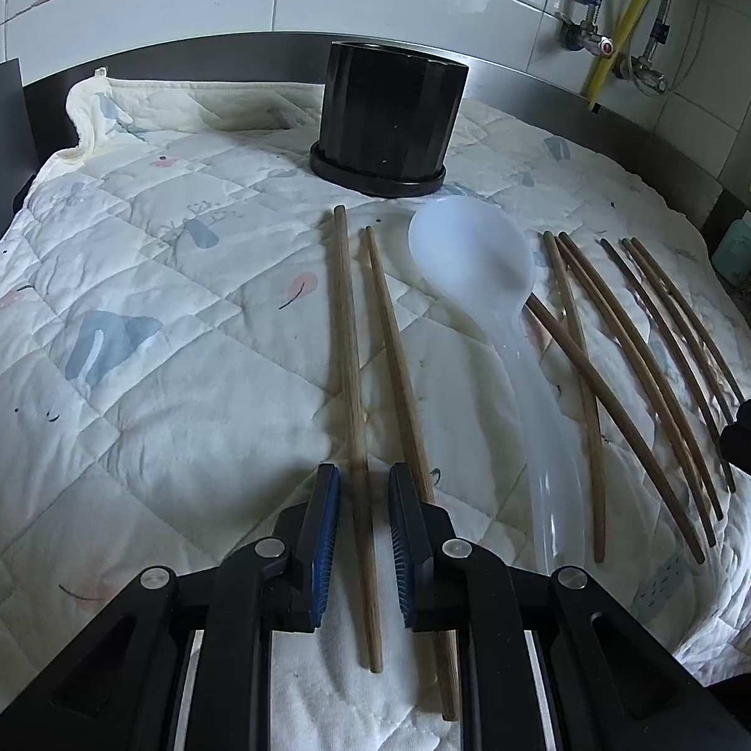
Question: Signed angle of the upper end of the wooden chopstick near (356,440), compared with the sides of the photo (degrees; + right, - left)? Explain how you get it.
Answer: Ends: upper (338,205); lower (377,672)
Result: -5

